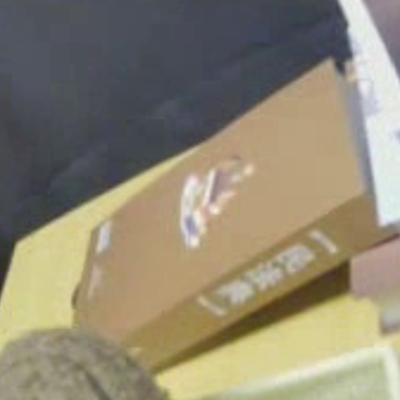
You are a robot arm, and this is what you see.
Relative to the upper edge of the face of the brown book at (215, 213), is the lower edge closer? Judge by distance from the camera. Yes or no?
yes
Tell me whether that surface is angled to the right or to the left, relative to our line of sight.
to the left
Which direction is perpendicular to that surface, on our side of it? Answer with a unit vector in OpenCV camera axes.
[-0.72, -0.53, -0.44]
